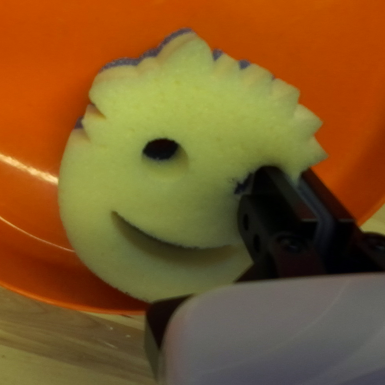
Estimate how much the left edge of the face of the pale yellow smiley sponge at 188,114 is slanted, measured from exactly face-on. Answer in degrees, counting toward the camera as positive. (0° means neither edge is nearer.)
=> -2
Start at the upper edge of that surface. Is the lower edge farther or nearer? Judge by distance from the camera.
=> farther
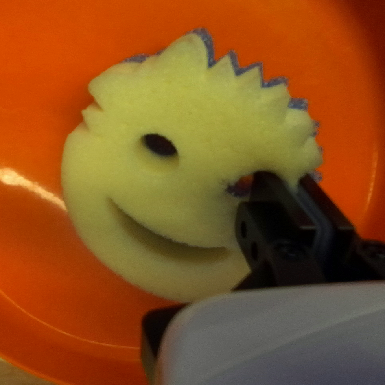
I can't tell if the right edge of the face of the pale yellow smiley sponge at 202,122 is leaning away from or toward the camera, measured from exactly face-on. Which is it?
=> toward
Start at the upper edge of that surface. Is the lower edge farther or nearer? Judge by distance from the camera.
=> farther
